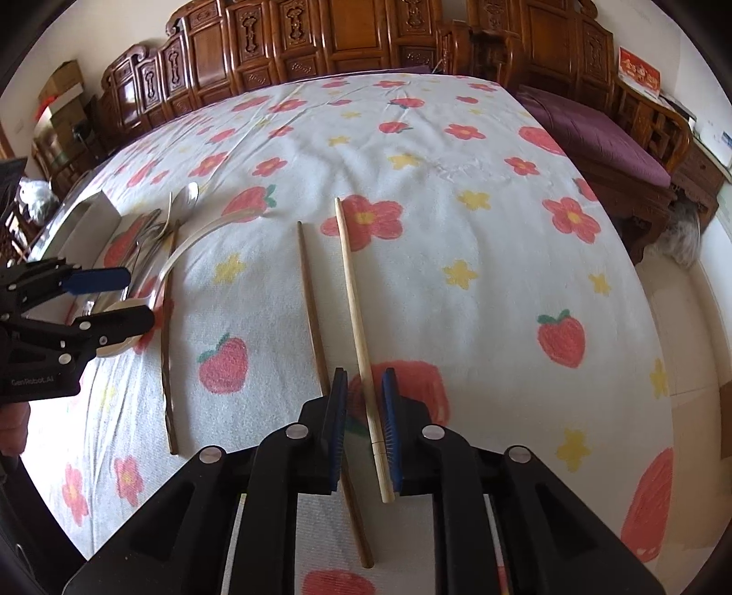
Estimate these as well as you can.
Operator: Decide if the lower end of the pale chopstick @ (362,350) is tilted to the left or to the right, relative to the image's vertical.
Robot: To the right.
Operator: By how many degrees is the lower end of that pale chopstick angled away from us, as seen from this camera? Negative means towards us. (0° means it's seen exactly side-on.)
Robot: -33
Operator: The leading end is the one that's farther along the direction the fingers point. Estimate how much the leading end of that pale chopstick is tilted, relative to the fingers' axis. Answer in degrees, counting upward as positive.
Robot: 43
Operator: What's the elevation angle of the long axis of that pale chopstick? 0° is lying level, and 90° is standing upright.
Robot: 1 degree.
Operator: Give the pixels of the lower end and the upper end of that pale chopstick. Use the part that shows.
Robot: (388,502) and (337,197)
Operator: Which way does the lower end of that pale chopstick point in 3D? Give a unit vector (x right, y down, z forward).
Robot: (0.16, 0.82, -0.56)
